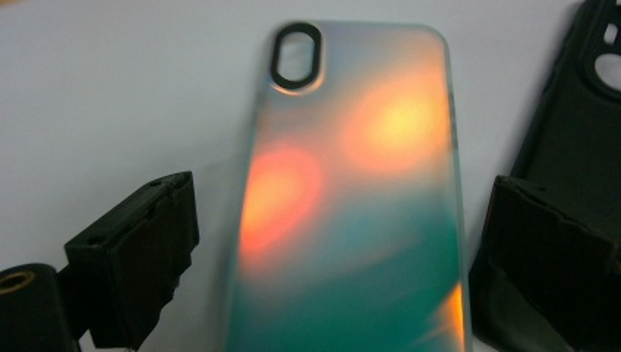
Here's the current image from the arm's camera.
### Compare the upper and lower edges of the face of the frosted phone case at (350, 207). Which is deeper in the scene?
Upper

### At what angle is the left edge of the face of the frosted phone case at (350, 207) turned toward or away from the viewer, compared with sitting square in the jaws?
Away by 2 deg

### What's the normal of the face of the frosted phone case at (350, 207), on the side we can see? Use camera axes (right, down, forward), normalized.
(-0.03, -0.34, -0.94)

